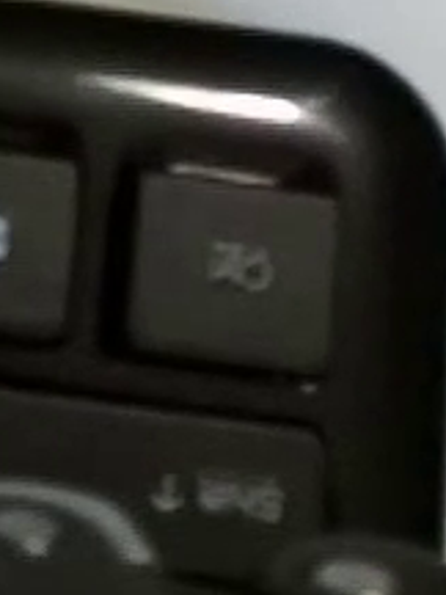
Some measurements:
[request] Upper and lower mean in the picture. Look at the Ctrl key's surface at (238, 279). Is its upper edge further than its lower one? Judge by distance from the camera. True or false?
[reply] True.
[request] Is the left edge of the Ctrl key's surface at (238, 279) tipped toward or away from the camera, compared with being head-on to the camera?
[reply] Toward.
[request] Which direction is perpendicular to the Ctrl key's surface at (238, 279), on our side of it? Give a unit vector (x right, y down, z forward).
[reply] [0.41, -0.16, -0.90]
